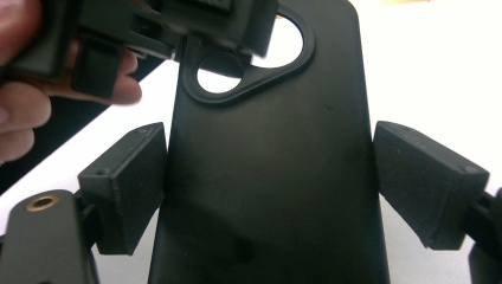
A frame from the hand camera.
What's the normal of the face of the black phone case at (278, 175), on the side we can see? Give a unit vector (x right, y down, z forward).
x=-0.01, y=-0.29, z=-0.96
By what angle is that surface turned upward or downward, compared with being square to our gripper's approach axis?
up by 34°
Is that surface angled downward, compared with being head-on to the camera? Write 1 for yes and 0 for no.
0
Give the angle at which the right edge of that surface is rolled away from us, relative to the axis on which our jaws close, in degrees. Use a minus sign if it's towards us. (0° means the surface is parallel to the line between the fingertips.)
-1
